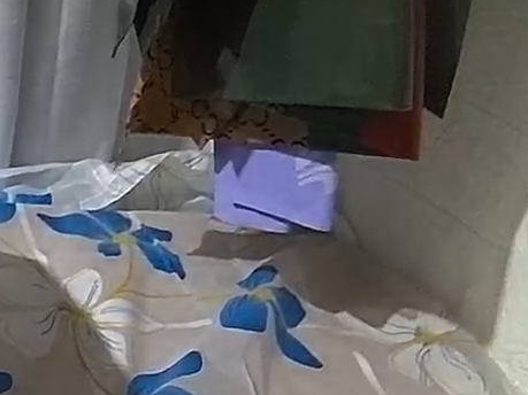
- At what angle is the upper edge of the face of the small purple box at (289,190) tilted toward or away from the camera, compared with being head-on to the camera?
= Toward by 15 degrees
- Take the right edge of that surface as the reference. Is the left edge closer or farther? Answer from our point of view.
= Farther
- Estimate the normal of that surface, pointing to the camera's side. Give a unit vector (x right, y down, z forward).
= x=-0.56, y=0.23, z=-0.79
